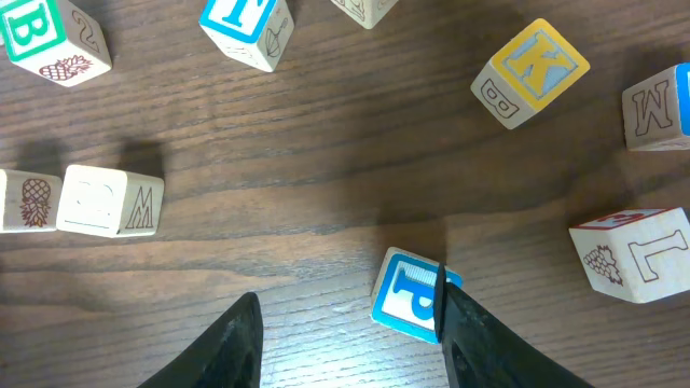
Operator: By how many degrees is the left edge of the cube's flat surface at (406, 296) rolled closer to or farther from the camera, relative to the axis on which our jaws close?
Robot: Farther from the camera by 5 deg.
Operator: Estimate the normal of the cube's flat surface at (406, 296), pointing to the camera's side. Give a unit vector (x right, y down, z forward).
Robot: x=-0.08, y=-0.07, z=-0.99
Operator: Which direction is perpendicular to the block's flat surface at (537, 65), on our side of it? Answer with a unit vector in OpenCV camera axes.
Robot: x=-0.08, y=-0.08, z=-0.99
